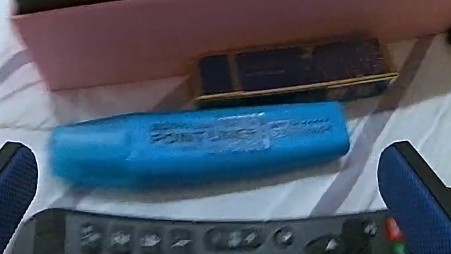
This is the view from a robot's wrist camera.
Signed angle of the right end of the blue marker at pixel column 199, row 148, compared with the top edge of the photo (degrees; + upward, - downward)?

5

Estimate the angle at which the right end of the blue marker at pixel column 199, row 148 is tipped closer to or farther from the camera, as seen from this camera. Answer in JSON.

{"direction": "farther", "degrees": 5}

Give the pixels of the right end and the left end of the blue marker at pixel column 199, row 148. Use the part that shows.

column 348, row 130 and column 49, row 155

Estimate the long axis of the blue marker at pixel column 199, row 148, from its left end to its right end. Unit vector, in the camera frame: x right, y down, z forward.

(0.99, -0.09, 0.14)

